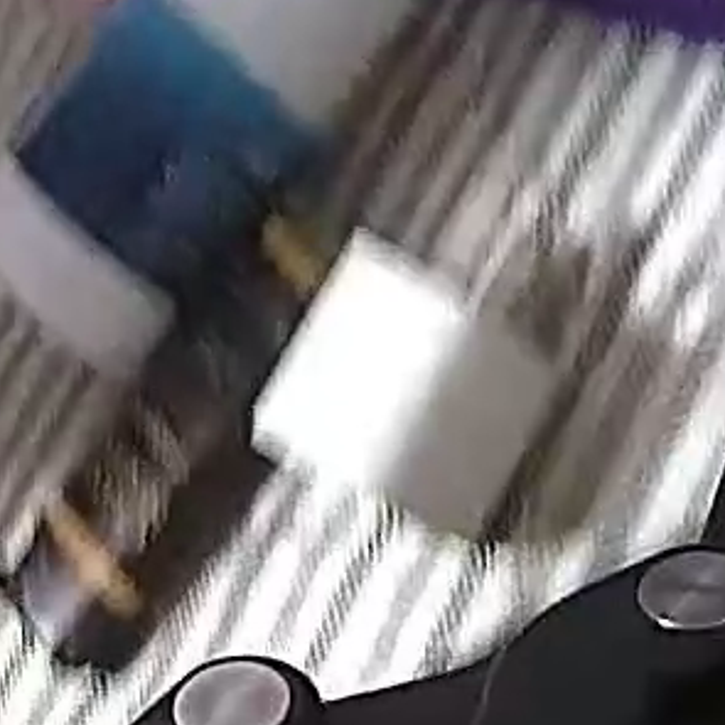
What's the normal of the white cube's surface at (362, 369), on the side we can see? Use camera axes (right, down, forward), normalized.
(-0.51, -0.33, -0.80)
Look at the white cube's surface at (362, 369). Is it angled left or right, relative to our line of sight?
left
